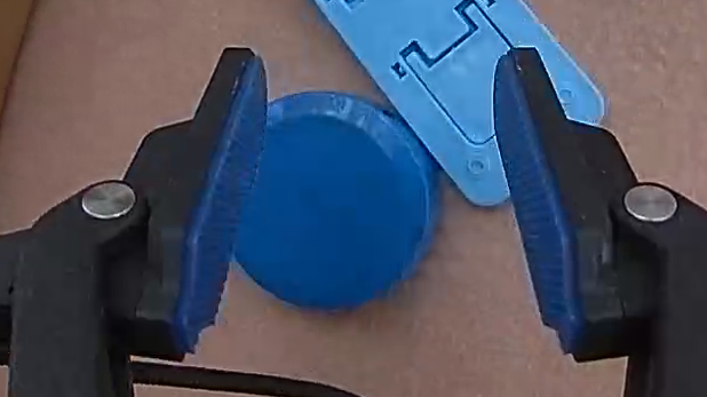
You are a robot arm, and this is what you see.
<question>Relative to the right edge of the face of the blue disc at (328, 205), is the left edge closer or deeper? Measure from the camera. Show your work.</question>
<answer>Normal (right, down, forward): (-0.22, 0.18, -0.96)
Result: Deeper.</answer>
